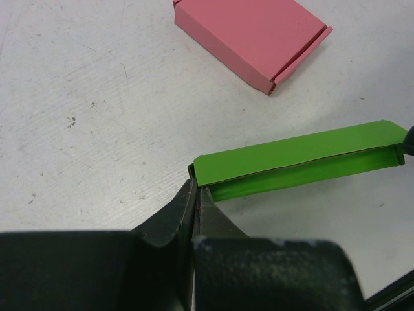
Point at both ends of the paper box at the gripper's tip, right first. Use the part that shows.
x=409, y=140 and x=191, y=183
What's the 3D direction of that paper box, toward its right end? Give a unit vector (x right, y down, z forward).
(0.98, -0.19, 0.03)
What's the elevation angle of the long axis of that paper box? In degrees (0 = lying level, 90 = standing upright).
0 deg
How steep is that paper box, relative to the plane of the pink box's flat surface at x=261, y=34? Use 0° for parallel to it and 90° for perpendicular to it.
0 deg
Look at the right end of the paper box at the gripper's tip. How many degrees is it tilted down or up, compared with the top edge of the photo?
up by 11 deg
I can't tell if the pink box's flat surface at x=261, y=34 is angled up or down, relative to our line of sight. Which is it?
up
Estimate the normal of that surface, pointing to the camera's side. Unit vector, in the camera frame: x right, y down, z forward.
(-0.02, -0.20, -0.98)
